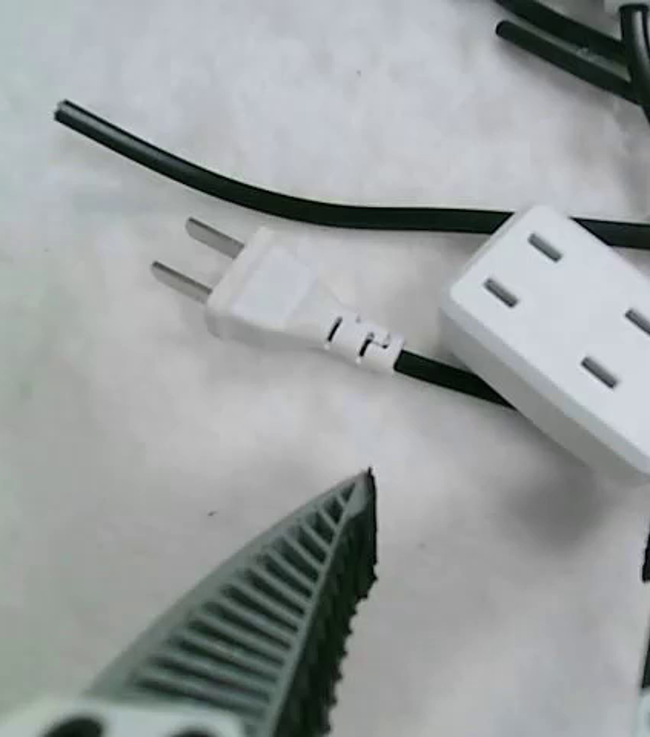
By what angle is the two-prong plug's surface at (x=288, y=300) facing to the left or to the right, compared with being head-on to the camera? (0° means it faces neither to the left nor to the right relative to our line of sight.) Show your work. Normal (right, down, forward): (0.07, -0.21, -0.98)
Result: To the right by 1 deg.
